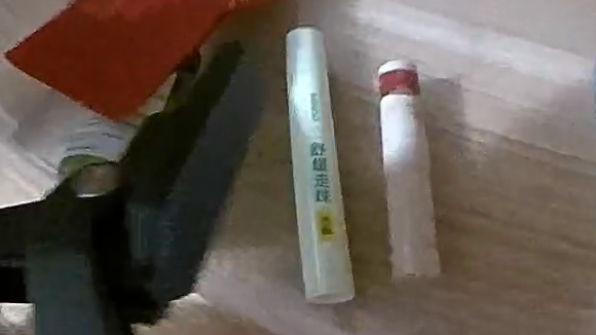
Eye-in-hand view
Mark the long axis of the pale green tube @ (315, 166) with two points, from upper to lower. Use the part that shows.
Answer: (304, 26) and (331, 304)
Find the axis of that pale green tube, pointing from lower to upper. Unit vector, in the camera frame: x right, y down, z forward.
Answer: (-0.06, -0.93, 0.36)
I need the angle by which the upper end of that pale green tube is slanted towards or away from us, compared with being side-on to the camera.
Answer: 22° away
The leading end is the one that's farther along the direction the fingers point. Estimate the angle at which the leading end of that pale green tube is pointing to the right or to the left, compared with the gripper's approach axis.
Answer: 11° left
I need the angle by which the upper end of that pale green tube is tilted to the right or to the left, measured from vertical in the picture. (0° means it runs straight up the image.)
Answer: 5° left
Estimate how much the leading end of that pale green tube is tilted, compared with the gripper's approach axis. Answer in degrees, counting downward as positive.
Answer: -30
